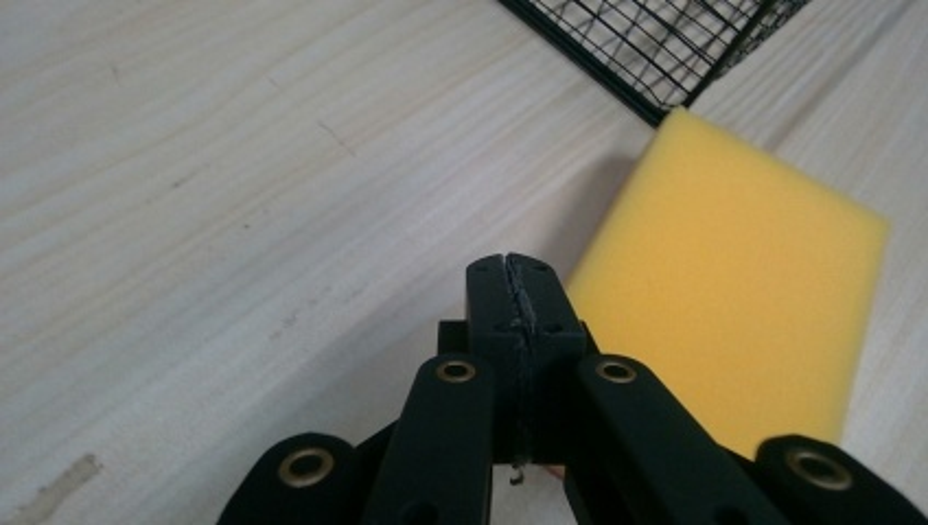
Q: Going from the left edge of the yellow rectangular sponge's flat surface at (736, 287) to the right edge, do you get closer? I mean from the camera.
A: no
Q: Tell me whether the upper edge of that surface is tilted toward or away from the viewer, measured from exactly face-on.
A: away
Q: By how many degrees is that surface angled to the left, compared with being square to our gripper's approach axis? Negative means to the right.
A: -8
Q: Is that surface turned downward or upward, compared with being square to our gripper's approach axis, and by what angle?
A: up by 40°
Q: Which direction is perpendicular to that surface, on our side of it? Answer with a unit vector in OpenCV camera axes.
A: x=0.10, y=-0.38, z=-0.92
